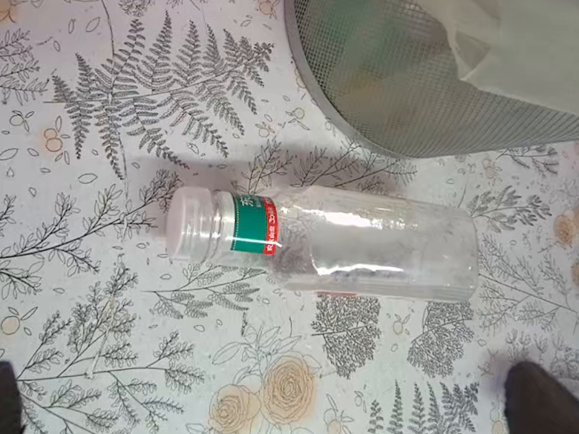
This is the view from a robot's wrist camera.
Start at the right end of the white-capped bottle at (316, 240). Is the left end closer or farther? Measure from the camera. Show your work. Ends: left (166, 215); right (477, 267)
Axis, right to left (right, down, forward): x=-0.95, y=-0.15, z=-0.27
Result: closer
